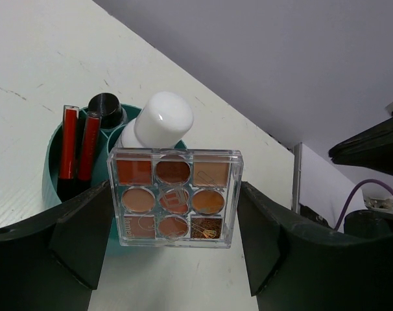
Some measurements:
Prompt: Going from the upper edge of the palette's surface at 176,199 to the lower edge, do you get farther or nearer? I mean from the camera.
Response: Farther.

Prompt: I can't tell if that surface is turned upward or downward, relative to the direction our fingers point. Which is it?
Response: Upward.

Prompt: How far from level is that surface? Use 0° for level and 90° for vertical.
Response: 65 degrees.

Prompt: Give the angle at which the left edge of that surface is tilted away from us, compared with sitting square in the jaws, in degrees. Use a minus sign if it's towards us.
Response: -1

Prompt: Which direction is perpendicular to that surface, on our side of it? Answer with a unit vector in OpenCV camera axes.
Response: x=0.04, y=0.46, z=-0.89

